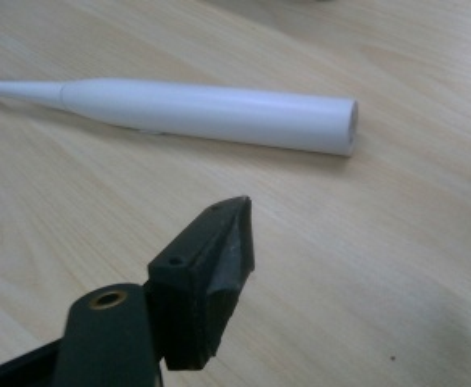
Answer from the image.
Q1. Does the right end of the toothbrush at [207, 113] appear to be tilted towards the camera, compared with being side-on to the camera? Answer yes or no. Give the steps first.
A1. Ends: right [355, 131]; left [0, 88]
Axis, left to right (right, down, forward): (0.89, 0.15, -0.44)
Result: yes

